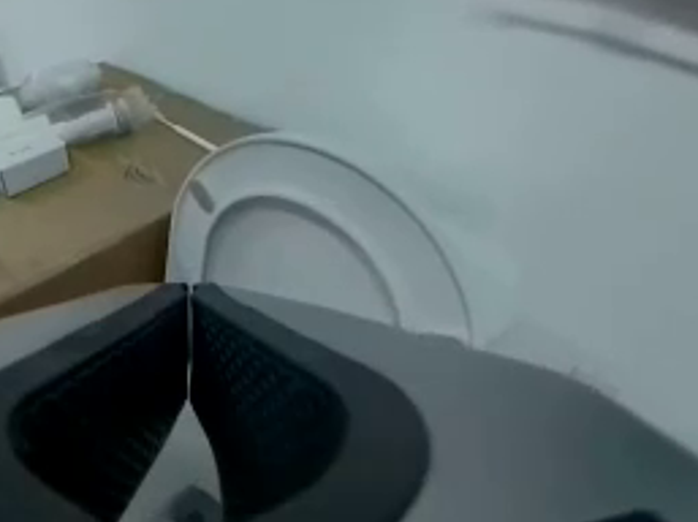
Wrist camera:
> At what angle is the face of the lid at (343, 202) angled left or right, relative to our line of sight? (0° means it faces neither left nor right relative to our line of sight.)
29° left
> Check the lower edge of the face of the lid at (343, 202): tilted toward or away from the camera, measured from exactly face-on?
away
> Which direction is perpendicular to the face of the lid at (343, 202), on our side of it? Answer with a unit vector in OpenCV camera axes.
(-0.47, 0.38, -0.80)
